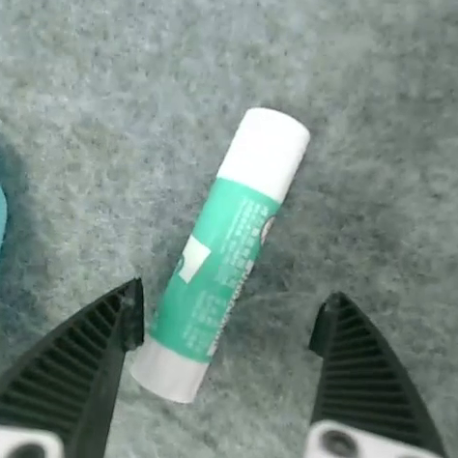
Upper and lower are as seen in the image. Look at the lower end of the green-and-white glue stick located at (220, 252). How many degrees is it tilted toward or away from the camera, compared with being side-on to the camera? 3° toward
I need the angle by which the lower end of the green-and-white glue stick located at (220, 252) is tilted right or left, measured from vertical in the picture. 24° left
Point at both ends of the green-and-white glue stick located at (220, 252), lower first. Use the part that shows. (158, 395) and (281, 112)
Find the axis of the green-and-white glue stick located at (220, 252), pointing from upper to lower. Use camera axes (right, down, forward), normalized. (-0.40, 0.91, -0.10)
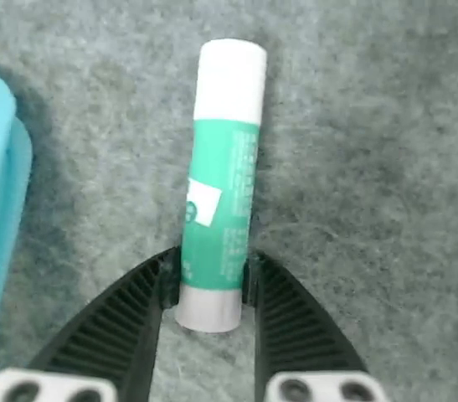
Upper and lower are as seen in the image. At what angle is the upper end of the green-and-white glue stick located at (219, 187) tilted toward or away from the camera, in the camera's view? 3° toward
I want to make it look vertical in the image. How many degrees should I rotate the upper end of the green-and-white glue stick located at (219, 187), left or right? Turn it 6° left
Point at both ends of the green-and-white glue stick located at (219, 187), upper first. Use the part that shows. (236, 39) and (203, 332)
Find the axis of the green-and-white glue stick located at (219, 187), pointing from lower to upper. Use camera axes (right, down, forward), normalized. (0.11, -0.99, -0.08)
